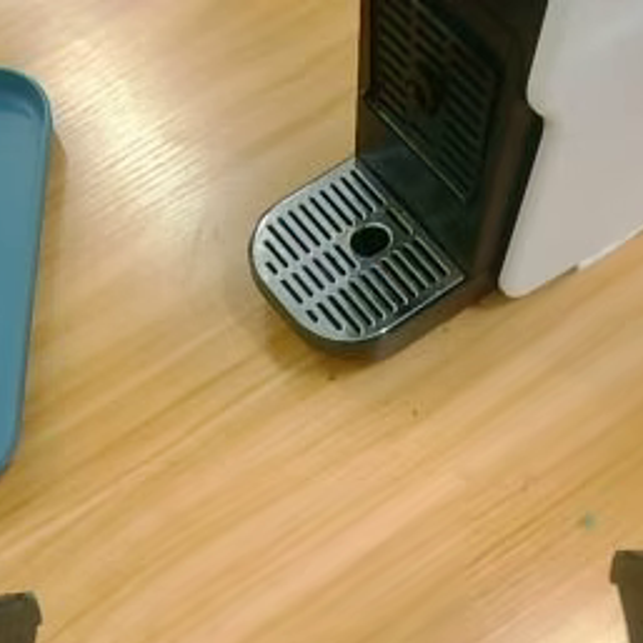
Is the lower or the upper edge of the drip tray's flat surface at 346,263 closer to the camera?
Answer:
the lower edge
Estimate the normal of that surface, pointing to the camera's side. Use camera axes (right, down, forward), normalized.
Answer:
x=0.00, y=-0.60, z=-0.80
